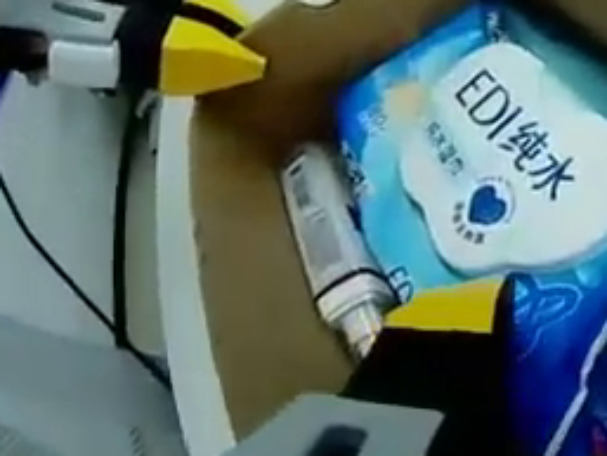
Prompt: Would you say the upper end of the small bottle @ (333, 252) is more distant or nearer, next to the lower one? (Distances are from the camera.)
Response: more distant

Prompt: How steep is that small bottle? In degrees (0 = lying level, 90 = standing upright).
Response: 3°

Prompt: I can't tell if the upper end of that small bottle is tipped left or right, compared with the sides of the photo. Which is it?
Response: left

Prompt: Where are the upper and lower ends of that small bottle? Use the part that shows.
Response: (298, 147) and (376, 353)

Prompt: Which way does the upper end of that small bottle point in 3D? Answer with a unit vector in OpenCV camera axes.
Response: (-0.23, -0.77, 0.59)

